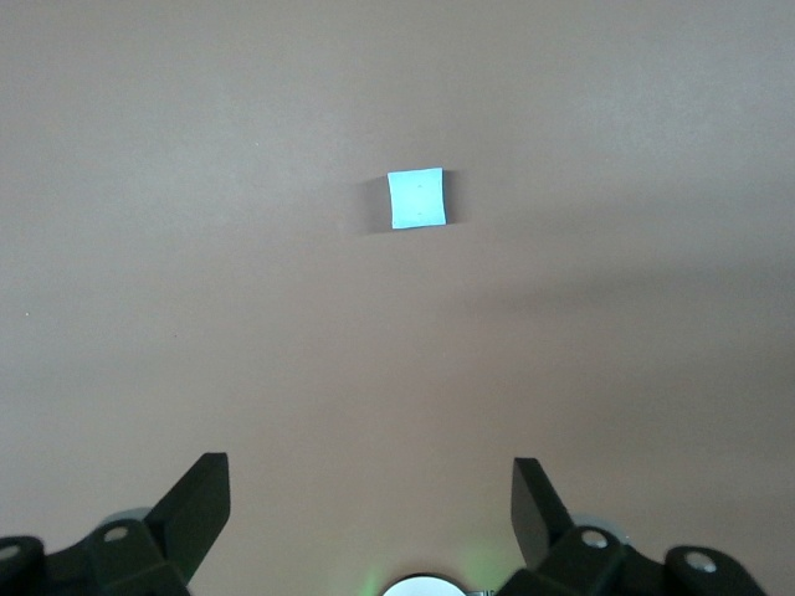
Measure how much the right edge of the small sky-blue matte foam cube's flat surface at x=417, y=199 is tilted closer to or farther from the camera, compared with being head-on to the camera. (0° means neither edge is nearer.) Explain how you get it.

Normal (right, down, forward): x=-0.05, y=0.22, z=-0.97
Result: 0°.

